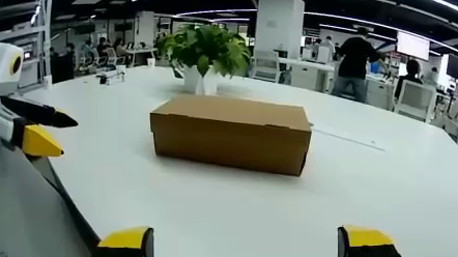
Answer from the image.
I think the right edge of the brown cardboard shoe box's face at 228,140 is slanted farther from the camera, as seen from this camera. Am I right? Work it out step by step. Normal (right, down, forward): [-0.22, 0.39, -0.89]
Result: no
